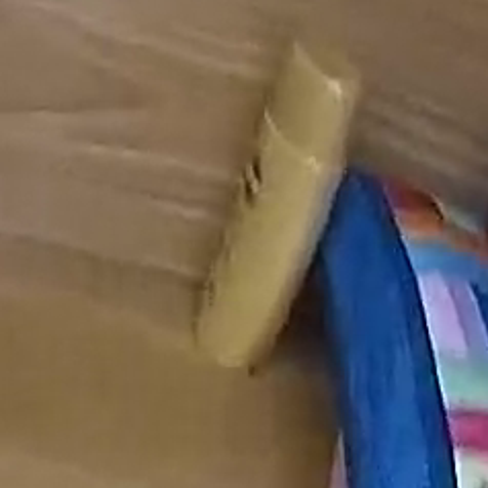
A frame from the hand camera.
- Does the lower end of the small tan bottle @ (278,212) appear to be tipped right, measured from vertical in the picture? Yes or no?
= No.
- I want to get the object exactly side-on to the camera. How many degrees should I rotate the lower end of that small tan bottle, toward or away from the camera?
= Turn it 26° toward the camera.
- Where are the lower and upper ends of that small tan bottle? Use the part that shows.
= (217,367) and (331,53)
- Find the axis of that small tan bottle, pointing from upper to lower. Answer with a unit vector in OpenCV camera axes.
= x=-0.33, y=0.83, z=0.46
